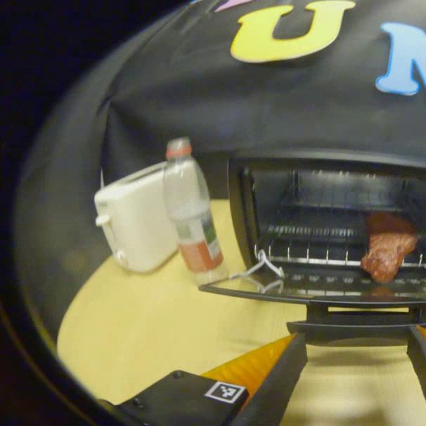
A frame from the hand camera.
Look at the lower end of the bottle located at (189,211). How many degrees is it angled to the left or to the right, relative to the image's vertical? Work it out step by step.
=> Ends: lower (214,281); upper (178,138)
Result: 14° right
